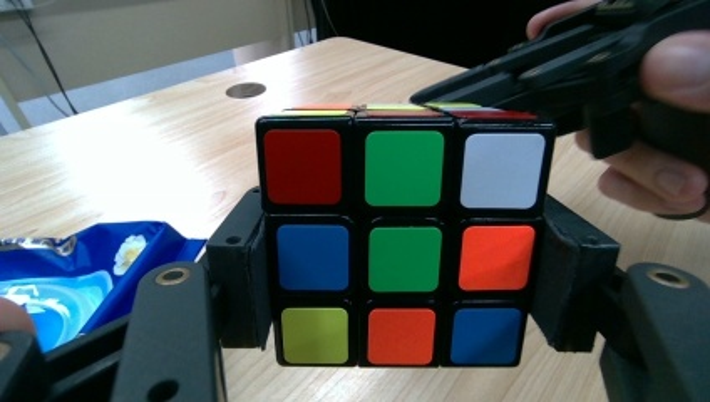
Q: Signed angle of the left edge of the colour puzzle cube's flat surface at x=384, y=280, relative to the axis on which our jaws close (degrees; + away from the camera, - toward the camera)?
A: 3
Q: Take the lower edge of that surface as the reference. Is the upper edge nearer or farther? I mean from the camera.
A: nearer
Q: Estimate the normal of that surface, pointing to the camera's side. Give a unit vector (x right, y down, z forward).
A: [-0.05, 0.25, -0.97]
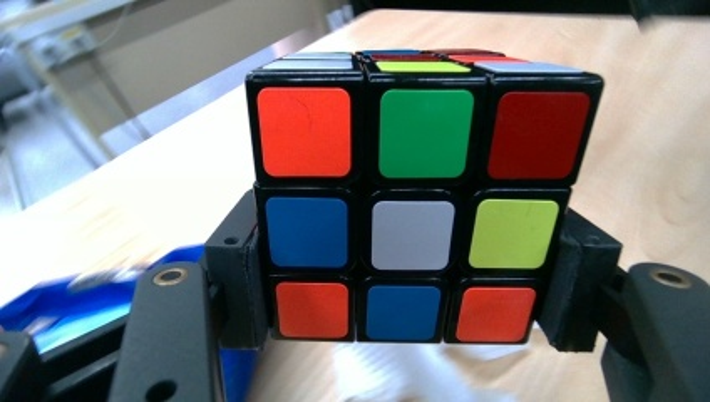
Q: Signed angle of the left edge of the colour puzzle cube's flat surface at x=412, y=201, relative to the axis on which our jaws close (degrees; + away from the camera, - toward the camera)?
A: 2
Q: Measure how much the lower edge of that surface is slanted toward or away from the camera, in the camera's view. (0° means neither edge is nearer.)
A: 23° away
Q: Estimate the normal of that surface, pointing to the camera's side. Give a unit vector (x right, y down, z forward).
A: [-0.03, 0.39, -0.92]
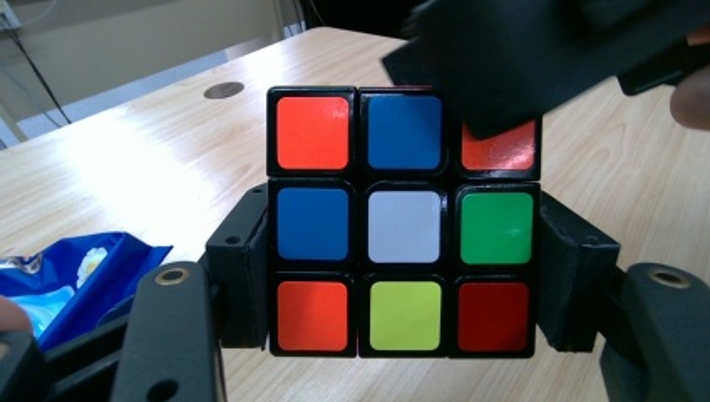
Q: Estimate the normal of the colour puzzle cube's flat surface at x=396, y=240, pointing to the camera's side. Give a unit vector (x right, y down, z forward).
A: [-0.07, 0.06, -1.00]
